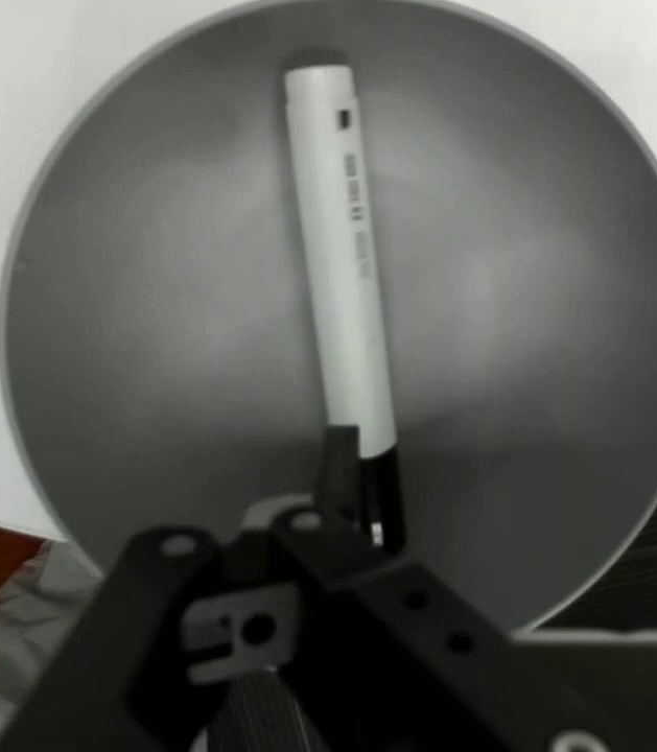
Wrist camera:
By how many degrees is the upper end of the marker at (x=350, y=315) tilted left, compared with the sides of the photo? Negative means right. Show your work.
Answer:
Ends: upper (x=310, y=64); lower (x=388, y=552)
Result: 9
